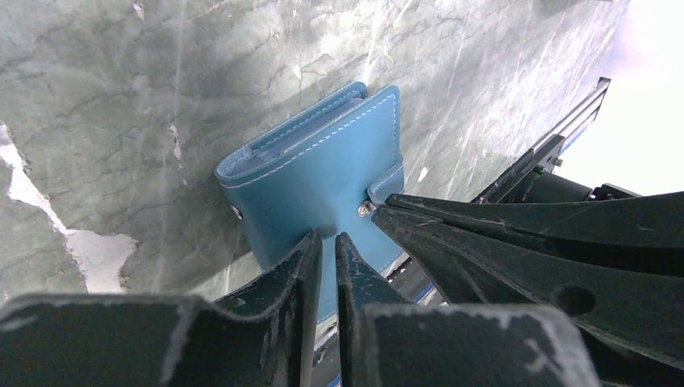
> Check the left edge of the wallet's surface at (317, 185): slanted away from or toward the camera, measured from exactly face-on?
toward
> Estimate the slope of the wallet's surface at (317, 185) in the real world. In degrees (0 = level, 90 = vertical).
5 degrees
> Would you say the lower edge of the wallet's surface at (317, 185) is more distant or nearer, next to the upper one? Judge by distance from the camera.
more distant
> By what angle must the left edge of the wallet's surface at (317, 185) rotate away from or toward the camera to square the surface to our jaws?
turn it away from the camera by 39 degrees
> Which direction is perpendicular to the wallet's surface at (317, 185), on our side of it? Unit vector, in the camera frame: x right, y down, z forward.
x=0.63, y=0.46, z=-0.63
